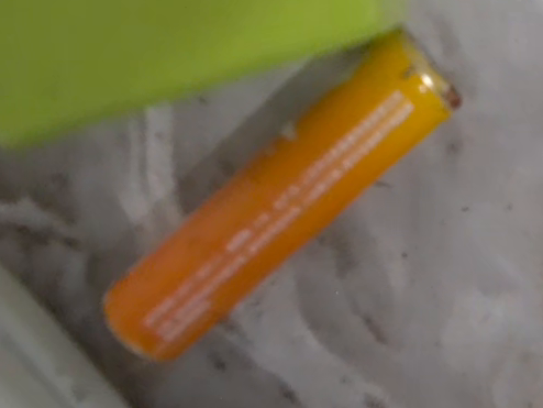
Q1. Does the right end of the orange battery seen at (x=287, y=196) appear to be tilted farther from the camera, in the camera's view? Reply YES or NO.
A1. NO

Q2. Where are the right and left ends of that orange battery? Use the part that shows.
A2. (x=434, y=64) and (x=125, y=343)

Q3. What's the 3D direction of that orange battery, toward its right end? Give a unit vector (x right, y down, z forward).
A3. (0.70, -0.62, -0.36)

